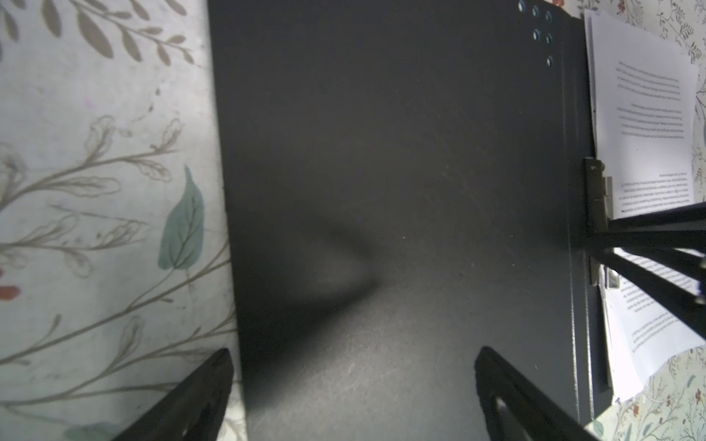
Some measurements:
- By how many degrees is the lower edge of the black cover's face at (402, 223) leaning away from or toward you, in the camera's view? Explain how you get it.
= Normal (right, down, forward): [0.40, 0.00, -0.92]
Result: Away by 1°
